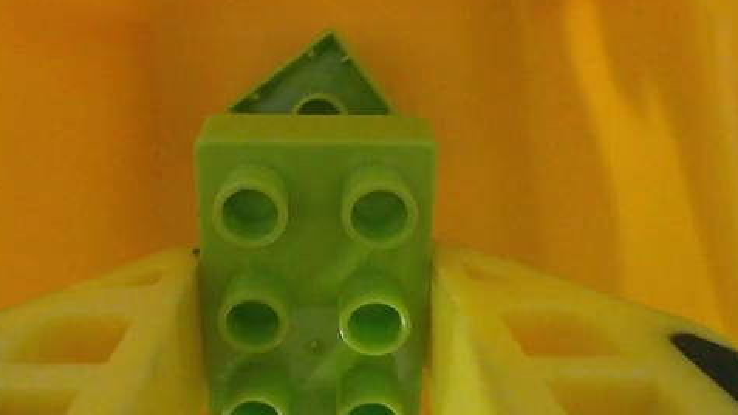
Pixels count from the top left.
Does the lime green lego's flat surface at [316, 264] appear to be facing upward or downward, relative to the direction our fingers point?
Up
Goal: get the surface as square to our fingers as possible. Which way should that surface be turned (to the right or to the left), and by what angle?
Turn it 1° right
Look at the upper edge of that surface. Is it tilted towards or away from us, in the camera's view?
Towards
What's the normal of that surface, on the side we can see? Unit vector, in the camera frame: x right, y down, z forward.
x=0.08, y=0.43, z=-0.90
